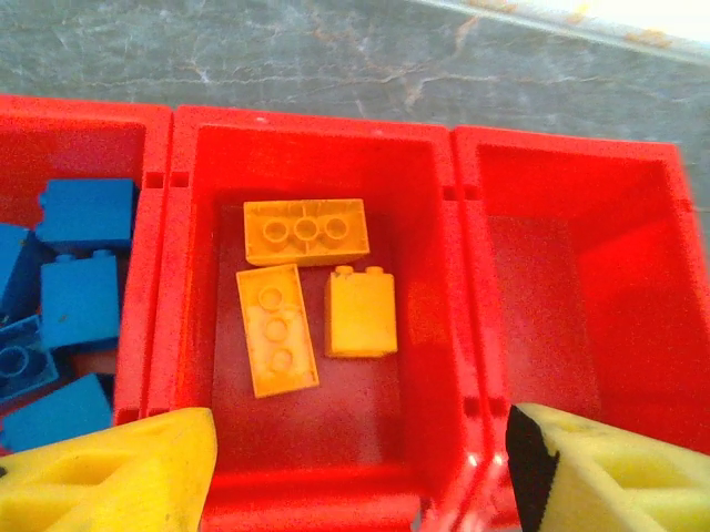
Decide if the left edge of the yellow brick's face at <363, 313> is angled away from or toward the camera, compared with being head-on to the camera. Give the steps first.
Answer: Normal (right, down, forward): (0.20, -0.28, -0.94)
Result: toward
